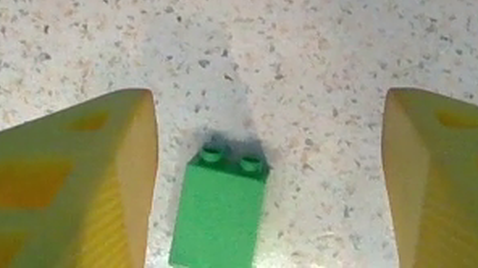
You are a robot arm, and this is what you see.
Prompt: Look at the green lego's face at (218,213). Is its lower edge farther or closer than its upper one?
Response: farther

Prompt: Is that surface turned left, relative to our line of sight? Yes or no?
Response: yes

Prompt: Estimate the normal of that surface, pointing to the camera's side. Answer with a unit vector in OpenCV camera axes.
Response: x=-0.18, y=0.20, z=-0.96

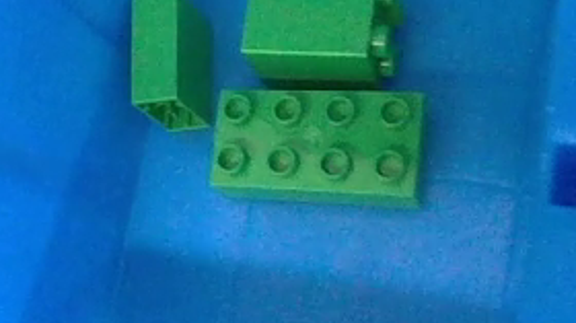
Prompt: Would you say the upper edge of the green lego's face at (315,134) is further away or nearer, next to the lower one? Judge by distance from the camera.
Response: further away

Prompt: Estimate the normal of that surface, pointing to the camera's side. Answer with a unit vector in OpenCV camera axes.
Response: x=-0.24, y=-0.22, z=-0.95

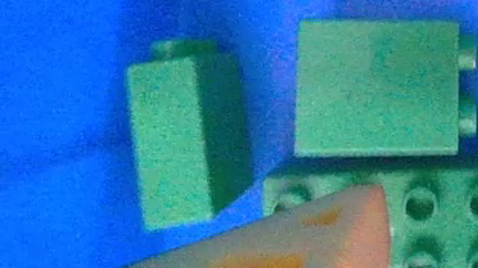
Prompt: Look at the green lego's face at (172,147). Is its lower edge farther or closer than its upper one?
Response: farther

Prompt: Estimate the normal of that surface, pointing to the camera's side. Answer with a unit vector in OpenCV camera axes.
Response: x=-0.26, y=0.15, z=-0.95

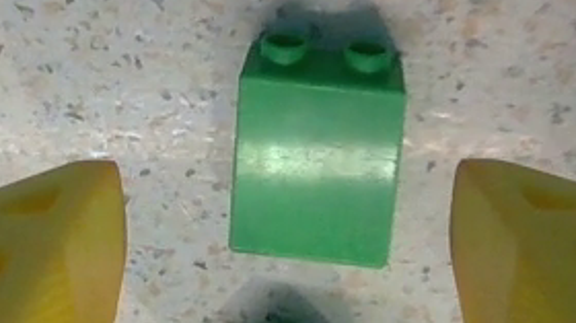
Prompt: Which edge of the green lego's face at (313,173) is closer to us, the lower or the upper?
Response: upper

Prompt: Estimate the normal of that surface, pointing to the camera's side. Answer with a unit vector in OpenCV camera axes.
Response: x=-0.09, y=0.48, z=-0.87

